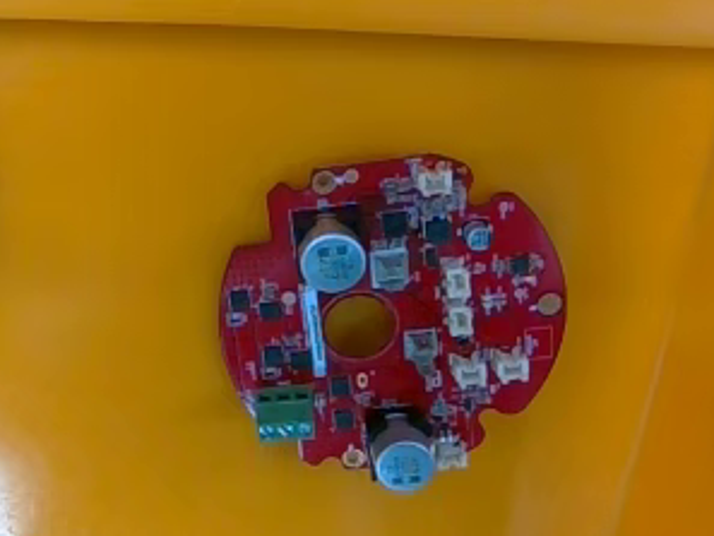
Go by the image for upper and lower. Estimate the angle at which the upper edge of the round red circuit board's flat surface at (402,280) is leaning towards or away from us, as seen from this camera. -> 26 deg towards
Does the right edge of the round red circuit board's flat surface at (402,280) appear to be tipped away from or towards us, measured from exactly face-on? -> Away
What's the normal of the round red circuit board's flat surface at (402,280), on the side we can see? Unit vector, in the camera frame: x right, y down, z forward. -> [0.12, 0.42, -0.90]
